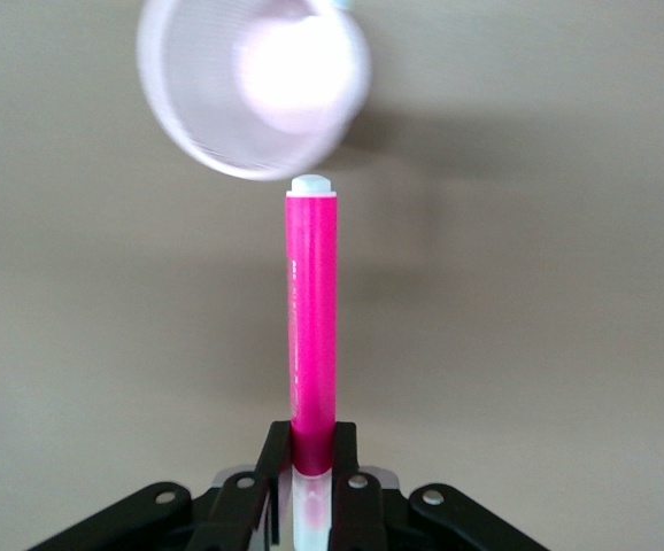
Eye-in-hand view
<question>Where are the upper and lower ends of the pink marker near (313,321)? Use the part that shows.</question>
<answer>(311,175) and (314,475)</answer>
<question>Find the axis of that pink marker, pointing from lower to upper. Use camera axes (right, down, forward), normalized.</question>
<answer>(0.00, -0.98, -0.21)</answer>
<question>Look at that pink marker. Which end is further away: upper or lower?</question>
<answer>lower</answer>
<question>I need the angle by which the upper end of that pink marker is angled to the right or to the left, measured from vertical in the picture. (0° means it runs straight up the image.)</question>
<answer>1 deg left</answer>
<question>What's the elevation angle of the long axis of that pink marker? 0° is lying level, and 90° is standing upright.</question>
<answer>14 deg</answer>
